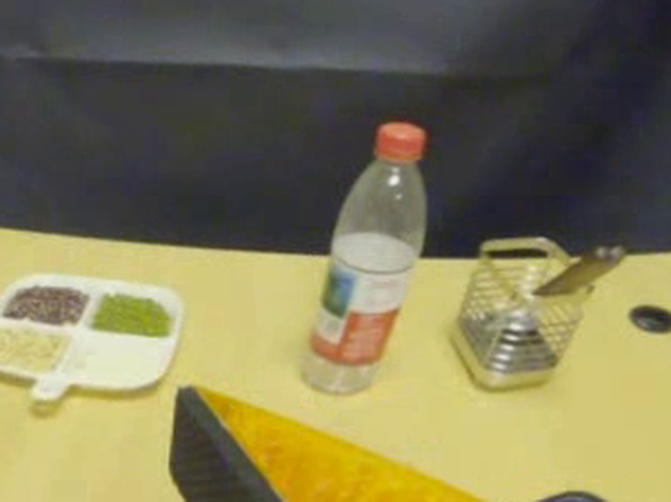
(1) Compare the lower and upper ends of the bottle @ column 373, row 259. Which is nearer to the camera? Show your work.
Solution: Ends: lower column 331, row 391; upper column 402, row 123
Axis, upper to lower (right, down, forward): x=-0.18, y=0.92, z=0.35
Result: Upper
